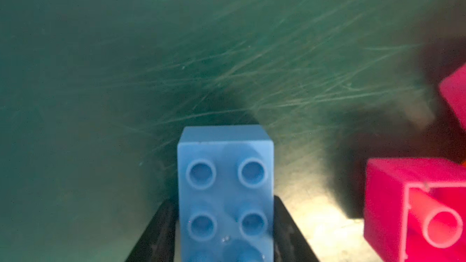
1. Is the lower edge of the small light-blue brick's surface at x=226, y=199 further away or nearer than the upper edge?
Further away
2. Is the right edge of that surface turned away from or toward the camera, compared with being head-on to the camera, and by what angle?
3 degrees away
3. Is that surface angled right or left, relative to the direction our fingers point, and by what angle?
1 degree right
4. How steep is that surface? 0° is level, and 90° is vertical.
5 degrees
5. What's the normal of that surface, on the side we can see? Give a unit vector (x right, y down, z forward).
[0.08, 0.22, -0.97]
